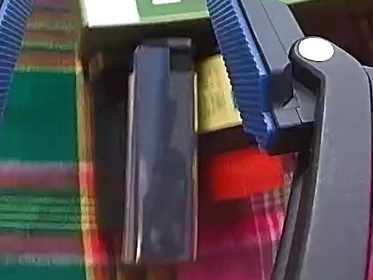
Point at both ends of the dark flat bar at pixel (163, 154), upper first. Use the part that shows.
(164, 40) and (160, 266)
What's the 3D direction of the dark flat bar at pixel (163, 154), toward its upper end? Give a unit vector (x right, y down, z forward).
(-0.02, -1.00, 0.09)
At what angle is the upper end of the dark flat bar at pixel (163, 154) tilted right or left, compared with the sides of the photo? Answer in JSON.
{"direction": "right", "degrees": 1}
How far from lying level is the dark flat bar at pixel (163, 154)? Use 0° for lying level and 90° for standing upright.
3 deg
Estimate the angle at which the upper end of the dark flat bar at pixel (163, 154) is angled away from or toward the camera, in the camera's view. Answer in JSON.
{"direction": "away", "degrees": 4}
